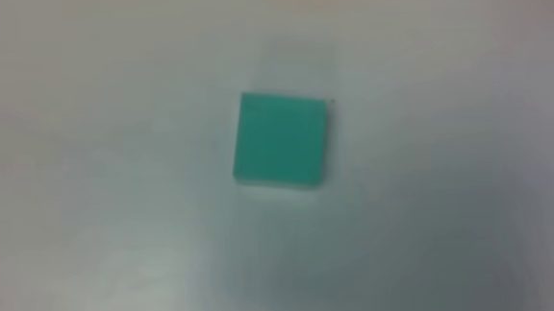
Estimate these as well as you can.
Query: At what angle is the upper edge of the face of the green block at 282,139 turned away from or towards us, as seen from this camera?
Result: 12 degrees away.
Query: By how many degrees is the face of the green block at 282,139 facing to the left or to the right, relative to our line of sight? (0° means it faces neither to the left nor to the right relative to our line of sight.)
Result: 2 degrees right.
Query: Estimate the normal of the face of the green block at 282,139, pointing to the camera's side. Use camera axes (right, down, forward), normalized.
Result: (0.03, -0.19, -0.98)
